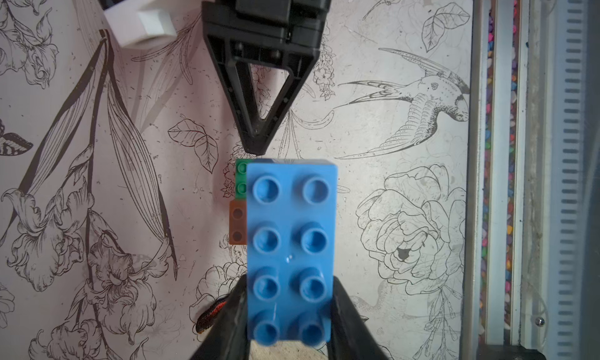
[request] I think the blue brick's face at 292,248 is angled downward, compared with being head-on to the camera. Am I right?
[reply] yep
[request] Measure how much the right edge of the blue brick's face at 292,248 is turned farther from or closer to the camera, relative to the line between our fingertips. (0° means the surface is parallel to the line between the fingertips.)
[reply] 1 degree closer
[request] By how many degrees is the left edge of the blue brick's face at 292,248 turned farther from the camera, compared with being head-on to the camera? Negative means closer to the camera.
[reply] 0
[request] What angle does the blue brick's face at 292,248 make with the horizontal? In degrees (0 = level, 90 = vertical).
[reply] 6 degrees
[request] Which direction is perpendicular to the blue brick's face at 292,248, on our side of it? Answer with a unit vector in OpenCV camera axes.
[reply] x=0.03, y=0.14, z=-0.99
